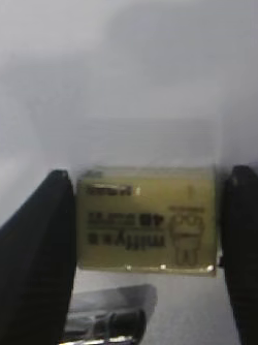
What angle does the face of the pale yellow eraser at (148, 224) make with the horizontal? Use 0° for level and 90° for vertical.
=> 4 degrees
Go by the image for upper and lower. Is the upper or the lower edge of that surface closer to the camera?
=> the upper edge
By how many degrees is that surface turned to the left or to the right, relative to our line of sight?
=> to the left by 8 degrees
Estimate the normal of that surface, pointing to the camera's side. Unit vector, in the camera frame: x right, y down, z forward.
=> [-0.16, 0.20, -0.97]
